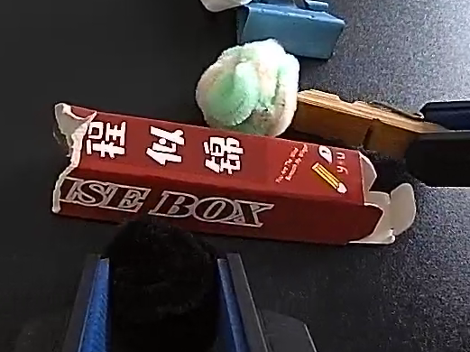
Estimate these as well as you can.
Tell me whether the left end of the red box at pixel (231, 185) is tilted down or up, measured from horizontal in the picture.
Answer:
Up
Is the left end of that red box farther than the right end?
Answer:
No
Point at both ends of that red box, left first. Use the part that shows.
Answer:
(47, 153) and (414, 213)
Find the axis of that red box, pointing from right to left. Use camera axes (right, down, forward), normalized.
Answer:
(-0.96, -0.16, -0.22)
